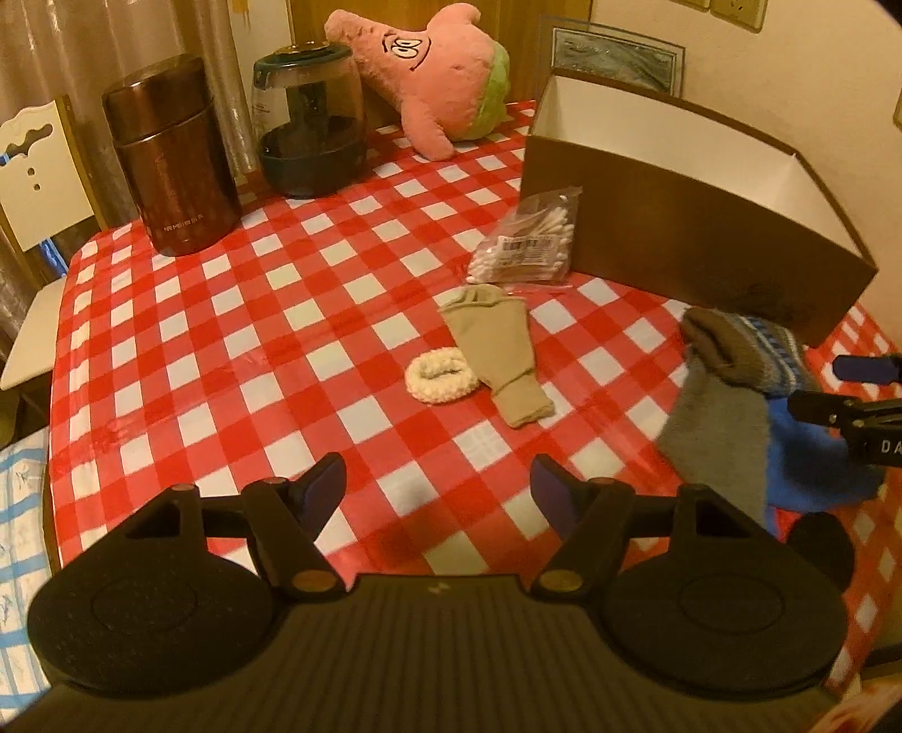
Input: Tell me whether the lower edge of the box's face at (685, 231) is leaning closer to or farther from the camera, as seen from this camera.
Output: farther
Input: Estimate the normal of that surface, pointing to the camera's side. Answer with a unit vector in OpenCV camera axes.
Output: x=-0.29, y=0.79, z=-0.54
